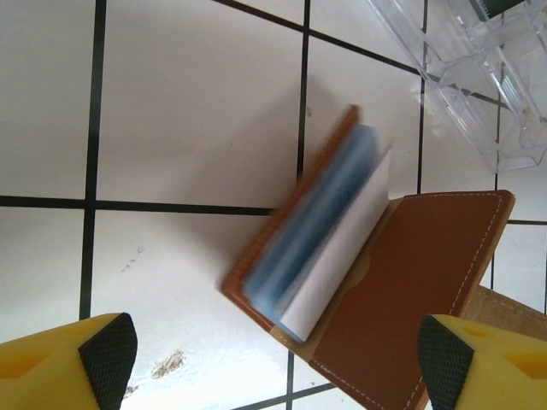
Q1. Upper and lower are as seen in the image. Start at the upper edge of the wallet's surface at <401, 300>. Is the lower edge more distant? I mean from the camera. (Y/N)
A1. N

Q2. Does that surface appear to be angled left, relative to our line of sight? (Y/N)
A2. Y

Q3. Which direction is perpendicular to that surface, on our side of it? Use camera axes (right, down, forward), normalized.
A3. (-0.64, -0.62, -0.45)

